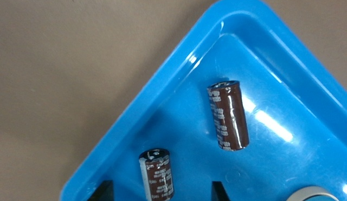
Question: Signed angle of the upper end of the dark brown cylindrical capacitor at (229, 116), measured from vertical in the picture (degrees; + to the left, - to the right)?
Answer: 12

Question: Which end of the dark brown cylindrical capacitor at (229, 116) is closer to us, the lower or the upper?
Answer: the upper end

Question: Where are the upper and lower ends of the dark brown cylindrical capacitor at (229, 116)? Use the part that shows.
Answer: (222, 82) and (236, 150)

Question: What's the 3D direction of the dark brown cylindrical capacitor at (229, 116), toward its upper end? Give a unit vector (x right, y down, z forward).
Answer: (-0.27, -0.94, -0.22)

